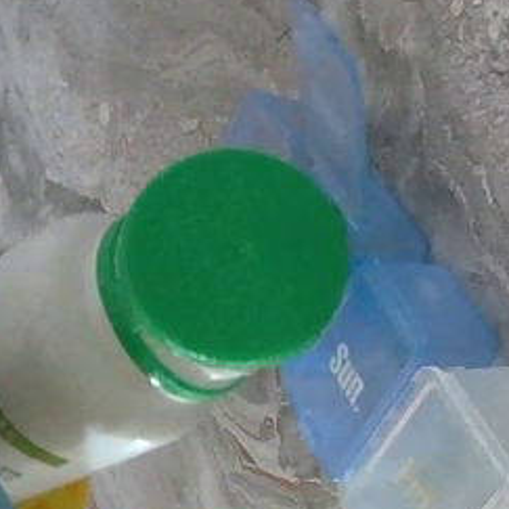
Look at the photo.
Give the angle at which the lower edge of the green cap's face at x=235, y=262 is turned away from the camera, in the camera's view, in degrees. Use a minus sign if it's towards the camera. -8
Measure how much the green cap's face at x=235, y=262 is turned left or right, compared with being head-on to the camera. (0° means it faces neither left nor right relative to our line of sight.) 1 degree left
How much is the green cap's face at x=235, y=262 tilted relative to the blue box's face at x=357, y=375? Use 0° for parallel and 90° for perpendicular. 62 degrees
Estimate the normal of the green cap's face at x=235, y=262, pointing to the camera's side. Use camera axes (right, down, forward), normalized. [0.01, -0.14, -0.99]
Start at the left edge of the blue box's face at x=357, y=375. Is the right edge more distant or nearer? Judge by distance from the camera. Nearer
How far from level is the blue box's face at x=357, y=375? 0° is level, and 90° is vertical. 6 degrees
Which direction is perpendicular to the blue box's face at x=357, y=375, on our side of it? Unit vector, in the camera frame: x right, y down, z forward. [-0.88, -0.06, -0.47]
